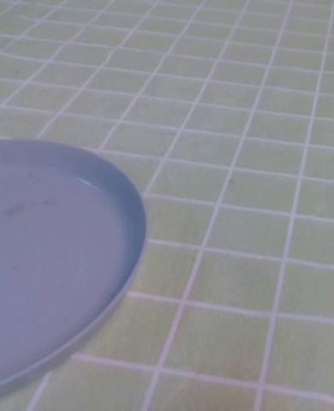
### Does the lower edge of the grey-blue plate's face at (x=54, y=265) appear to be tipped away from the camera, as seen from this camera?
No

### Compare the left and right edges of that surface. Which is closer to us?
The right edge

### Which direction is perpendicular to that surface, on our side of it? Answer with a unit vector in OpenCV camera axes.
(-0.11, -0.75, -0.66)

